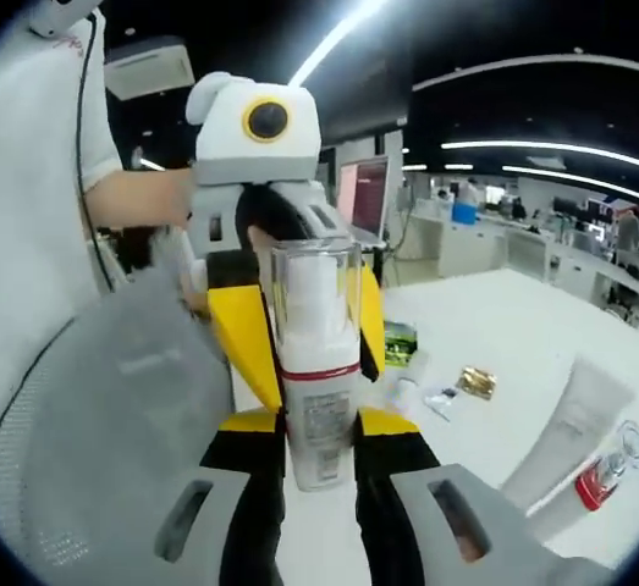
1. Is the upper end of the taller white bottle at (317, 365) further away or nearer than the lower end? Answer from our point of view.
Nearer.
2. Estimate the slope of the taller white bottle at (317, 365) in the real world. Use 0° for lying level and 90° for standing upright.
77 degrees.
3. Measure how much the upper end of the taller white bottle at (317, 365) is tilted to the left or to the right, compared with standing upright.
1 degree left.
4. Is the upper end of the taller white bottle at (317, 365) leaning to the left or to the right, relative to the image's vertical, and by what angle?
1 degree left.
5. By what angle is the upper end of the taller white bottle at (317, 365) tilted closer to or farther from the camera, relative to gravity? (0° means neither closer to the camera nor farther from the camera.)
13 degrees farther.
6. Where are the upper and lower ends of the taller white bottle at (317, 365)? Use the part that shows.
(315, 238) and (320, 490)
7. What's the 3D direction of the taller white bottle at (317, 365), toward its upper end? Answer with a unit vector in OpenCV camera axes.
x=-0.01, y=-0.99, z=-0.17
